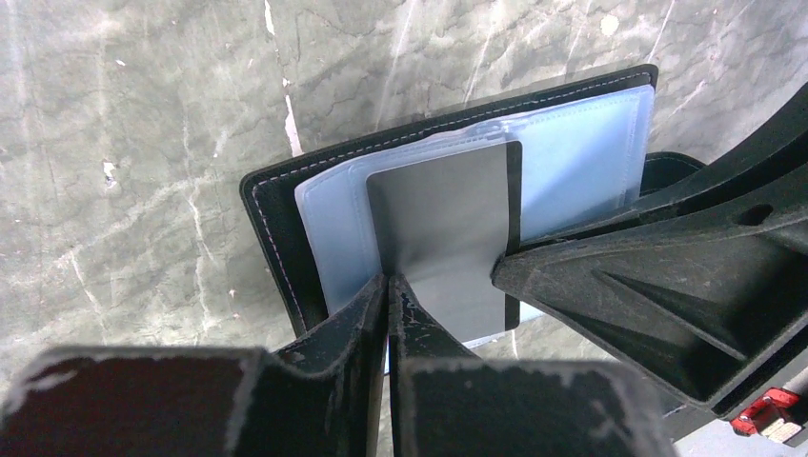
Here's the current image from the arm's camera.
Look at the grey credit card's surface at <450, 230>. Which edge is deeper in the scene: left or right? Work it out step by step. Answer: Normal (right, down, forward): (0.29, 0.41, -0.87)
Result: Right.
